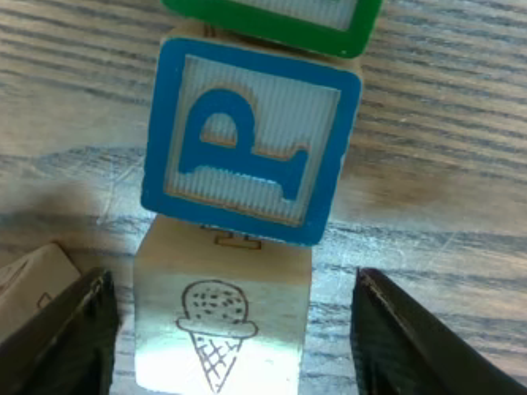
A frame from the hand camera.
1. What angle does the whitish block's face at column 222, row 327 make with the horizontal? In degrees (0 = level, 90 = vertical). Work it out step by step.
Normal (right, down, forward): x=-0.07, y=0.45, z=-0.89
Up: x=-0.09, y=0.47, z=-0.88
Result: 2°
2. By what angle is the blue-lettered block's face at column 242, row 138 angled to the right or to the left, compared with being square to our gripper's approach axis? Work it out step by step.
Normal (right, down, forward): x=-0.08, y=0.46, z=-0.88
Fingers: x=-0.05, y=-0.56, z=0.82
Result: to the left by 8°
